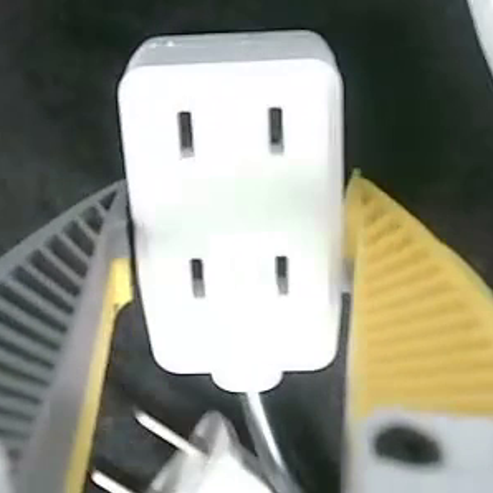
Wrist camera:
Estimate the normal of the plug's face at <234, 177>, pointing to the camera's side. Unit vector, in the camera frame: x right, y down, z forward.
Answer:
x=-0.06, y=0.51, z=-0.86
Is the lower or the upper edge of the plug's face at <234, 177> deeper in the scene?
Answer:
the lower edge
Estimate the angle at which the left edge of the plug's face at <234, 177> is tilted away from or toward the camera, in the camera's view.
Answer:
away from the camera by 5°
